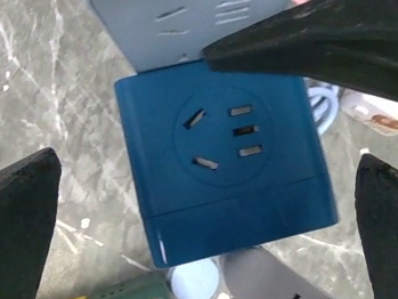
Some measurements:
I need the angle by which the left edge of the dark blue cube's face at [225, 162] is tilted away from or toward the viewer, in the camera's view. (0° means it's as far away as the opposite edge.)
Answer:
toward by 3°
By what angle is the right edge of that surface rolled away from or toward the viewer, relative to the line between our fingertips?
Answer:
away by 4°
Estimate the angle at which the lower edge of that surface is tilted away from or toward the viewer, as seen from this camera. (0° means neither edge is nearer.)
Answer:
toward by 1°
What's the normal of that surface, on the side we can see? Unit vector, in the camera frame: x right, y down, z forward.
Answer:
x=0.01, y=-0.05, z=-1.00
